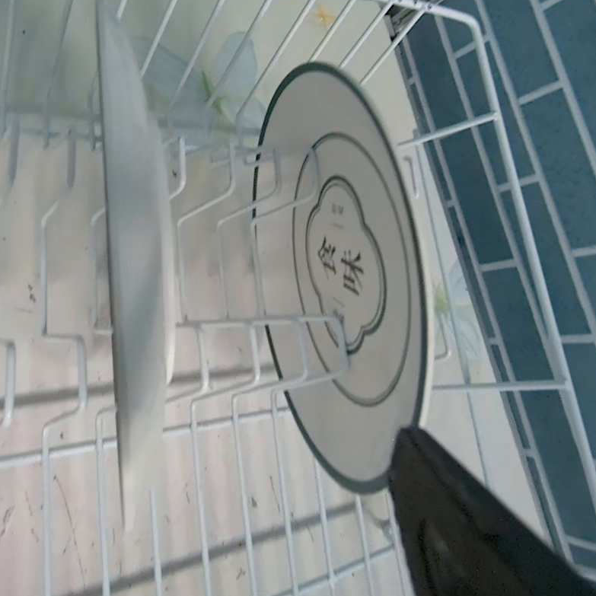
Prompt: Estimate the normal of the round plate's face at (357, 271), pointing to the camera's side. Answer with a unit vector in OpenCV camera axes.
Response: (-0.92, 0.10, -0.37)

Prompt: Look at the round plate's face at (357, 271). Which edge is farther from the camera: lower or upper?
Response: lower

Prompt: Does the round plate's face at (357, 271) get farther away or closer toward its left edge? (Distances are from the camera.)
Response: farther away

